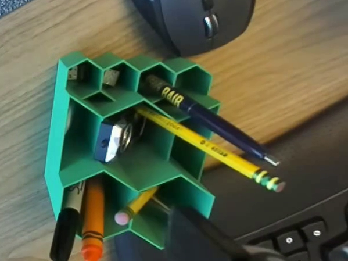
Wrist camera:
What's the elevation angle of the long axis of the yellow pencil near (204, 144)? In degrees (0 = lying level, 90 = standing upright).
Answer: 63°
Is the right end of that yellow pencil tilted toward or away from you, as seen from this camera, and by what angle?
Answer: toward by 34°
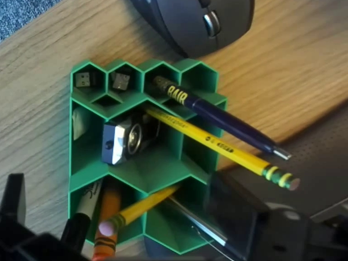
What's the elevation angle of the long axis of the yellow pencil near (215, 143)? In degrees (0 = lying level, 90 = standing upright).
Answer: 63°
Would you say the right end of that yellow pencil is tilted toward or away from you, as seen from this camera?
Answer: toward
